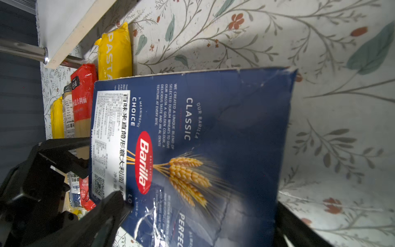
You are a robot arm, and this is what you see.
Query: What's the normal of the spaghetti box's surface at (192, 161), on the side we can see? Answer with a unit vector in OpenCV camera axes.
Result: (-0.48, 0.03, -0.88)
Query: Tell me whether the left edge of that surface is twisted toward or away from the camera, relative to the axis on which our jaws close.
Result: Away.
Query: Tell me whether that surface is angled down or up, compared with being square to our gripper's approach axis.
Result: Up.
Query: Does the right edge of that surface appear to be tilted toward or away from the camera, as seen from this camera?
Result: Toward.
